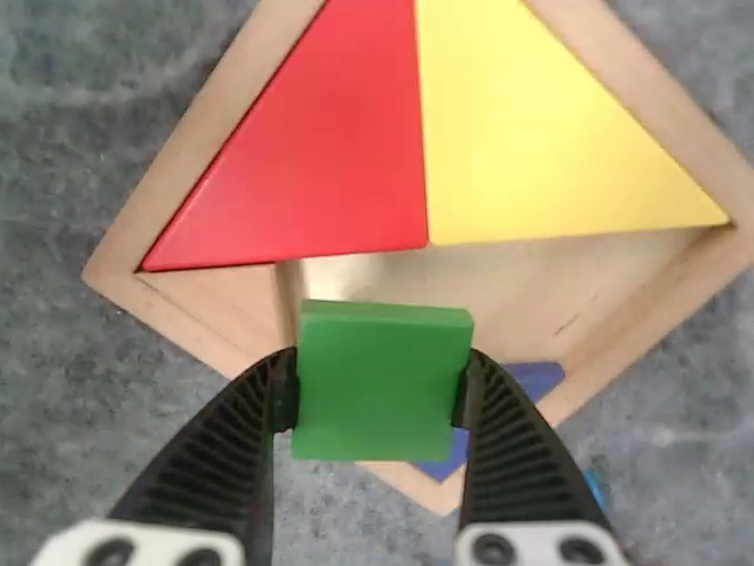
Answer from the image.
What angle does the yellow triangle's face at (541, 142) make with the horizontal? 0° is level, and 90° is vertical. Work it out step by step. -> Normal (right, down, forward): x=-0.02, y=0.37, z=-0.93
Up: x=-0.02, y=0.38, z=-0.93
Result: 1 degree
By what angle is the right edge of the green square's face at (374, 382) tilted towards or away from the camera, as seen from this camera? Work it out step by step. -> Normal (right, down, forward): x=0.05, y=0.39, z=-0.92
Result: 3 degrees away
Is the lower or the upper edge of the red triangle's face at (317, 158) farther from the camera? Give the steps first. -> Normal (right, down, forward): x=-0.03, y=0.38, z=-0.92
Result: lower
